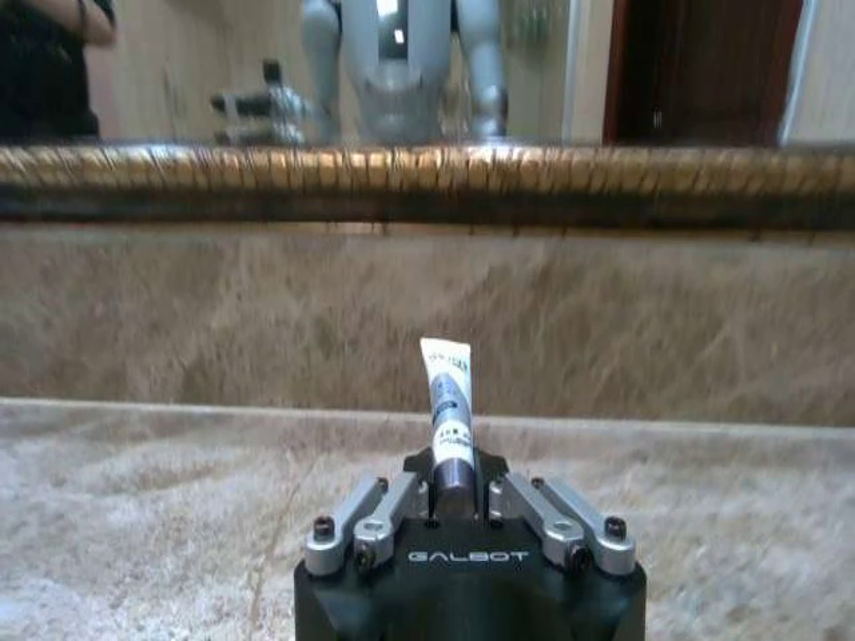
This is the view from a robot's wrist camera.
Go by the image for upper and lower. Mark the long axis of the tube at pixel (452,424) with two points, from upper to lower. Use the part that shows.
(449,336) and (455,517)
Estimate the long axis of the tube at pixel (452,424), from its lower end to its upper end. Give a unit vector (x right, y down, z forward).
(0.03, -0.42, 0.91)
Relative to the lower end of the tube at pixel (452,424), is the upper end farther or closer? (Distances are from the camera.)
farther
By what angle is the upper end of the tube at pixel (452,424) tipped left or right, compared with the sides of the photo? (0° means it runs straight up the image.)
2 degrees left
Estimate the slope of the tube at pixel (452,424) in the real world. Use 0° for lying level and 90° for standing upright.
81 degrees
